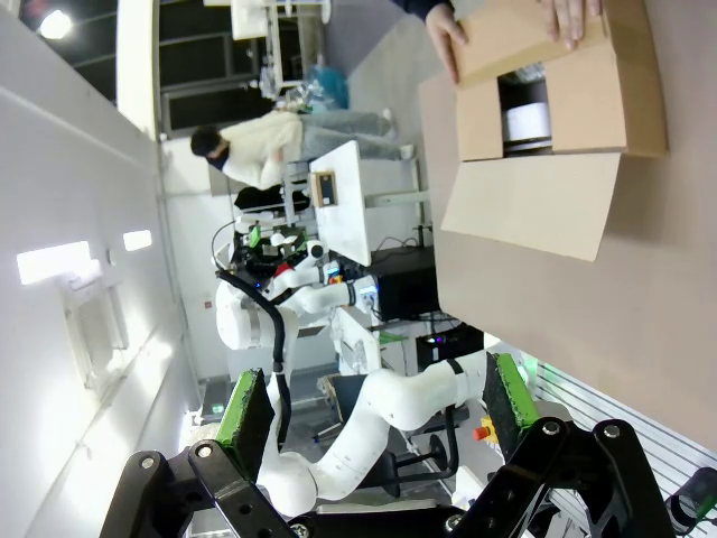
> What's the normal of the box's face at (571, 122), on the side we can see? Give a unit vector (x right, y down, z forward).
[-0.95, 0.18, -0.26]
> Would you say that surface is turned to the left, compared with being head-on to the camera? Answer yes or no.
yes
